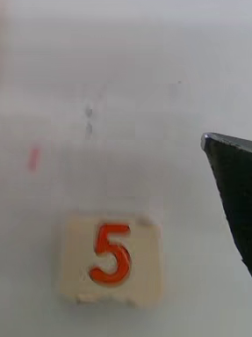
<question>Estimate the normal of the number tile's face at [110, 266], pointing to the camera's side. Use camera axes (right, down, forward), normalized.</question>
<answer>[0.03, -0.36, -0.93]</answer>
